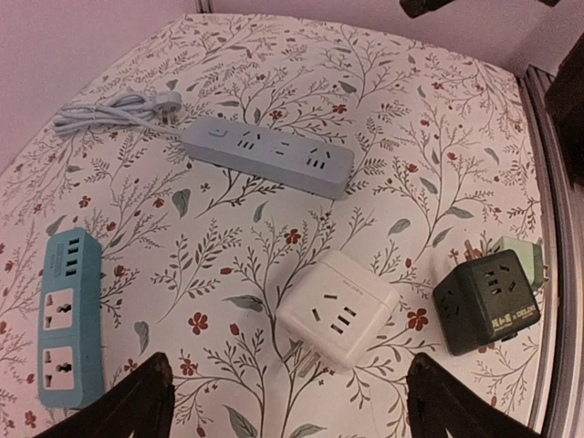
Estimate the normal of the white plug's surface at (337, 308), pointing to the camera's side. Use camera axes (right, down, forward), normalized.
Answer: (-0.04, -0.52, -0.85)
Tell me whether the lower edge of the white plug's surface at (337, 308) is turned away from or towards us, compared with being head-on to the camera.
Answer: towards
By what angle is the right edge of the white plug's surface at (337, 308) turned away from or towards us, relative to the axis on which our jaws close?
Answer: towards by 3°
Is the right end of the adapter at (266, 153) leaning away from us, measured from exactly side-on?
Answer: no
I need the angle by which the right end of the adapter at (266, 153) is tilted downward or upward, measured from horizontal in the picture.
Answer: down by 16°
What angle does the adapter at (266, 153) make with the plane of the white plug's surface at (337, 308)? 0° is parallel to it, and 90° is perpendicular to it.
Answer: 0°
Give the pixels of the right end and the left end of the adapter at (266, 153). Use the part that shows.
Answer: (349, 178) and (183, 131)
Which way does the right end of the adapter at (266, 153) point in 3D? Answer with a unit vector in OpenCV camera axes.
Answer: (0.92, 0.32, -0.24)
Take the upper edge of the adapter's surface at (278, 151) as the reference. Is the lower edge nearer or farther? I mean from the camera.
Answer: nearer
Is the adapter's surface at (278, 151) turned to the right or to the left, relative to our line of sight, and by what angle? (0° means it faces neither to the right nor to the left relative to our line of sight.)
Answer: left by 7°
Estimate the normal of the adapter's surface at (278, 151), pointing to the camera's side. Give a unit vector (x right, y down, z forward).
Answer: (-0.05, -0.51, -0.86)
